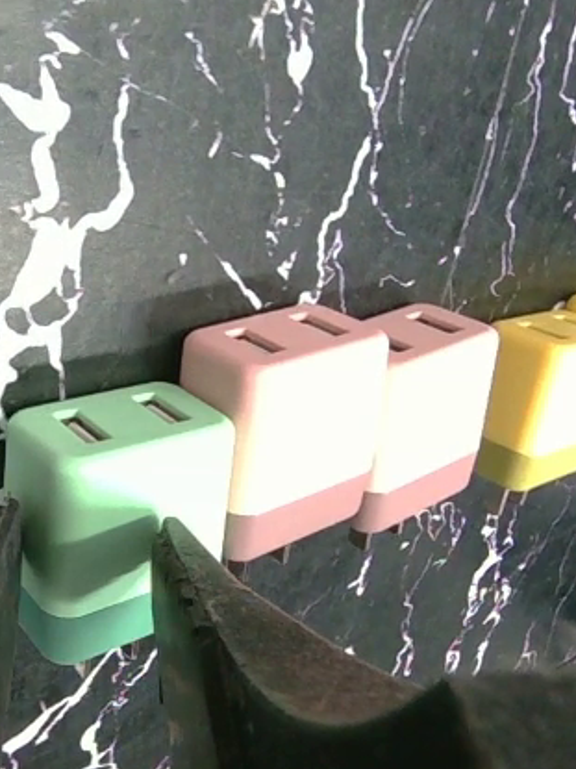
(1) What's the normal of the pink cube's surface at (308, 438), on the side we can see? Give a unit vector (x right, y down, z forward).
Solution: (0.67, 0.30, -0.67)
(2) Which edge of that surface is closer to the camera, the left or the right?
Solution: the left edge
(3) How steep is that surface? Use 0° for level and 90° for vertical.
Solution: 7 degrees
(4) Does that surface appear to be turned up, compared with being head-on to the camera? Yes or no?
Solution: no
